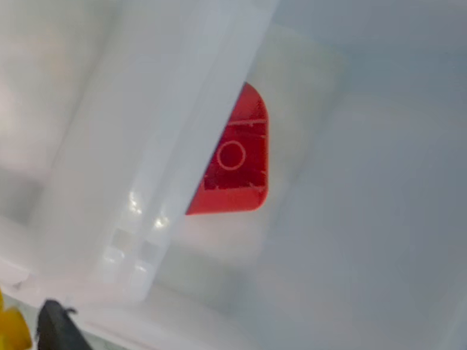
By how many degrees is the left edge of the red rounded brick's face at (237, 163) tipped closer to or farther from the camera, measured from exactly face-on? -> 32° closer.
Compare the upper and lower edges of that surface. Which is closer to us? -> Upper.
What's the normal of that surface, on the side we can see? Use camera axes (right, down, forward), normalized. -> [0.50, 0.26, -0.82]
